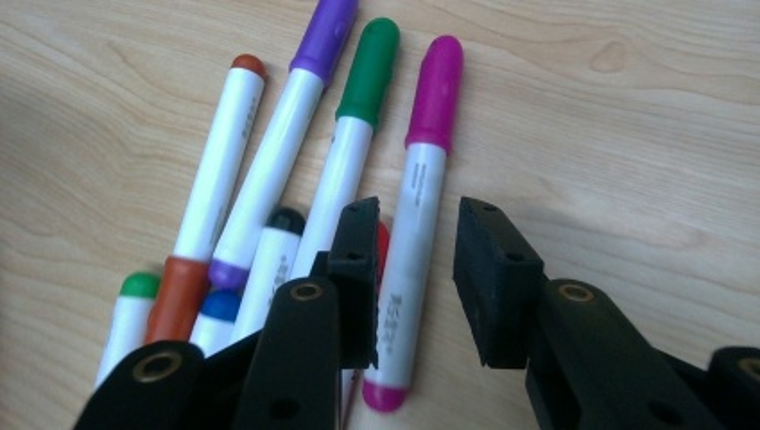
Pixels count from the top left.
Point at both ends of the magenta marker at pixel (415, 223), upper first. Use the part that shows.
(446, 36) and (384, 413)
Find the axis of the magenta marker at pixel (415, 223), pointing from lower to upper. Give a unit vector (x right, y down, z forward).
[0.18, -0.96, 0.21]
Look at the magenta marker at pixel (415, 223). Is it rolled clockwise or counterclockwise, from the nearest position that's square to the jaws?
CW
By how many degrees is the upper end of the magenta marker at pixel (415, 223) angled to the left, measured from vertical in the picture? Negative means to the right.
-9
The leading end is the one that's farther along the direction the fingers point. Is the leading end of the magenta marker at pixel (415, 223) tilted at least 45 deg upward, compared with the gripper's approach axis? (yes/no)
yes
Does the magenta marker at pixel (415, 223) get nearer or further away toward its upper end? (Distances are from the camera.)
further away
